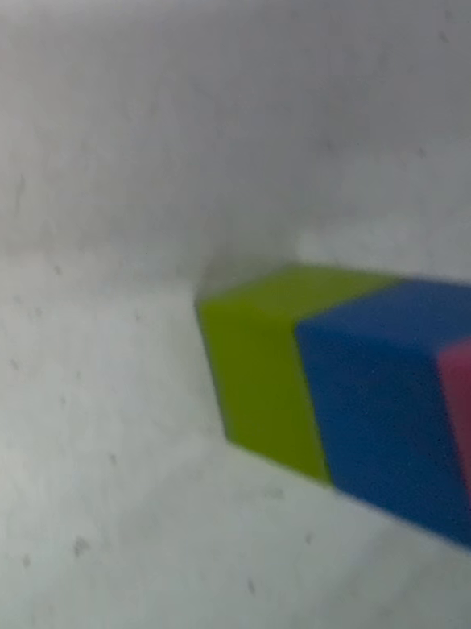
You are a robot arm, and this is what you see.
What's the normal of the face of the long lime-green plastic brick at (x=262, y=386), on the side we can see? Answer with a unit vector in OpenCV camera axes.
(-0.57, 0.34, -0.75)
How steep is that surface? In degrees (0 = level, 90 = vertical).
87°
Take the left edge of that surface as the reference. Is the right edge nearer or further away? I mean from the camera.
nearer
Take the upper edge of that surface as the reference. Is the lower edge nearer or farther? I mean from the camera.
farther
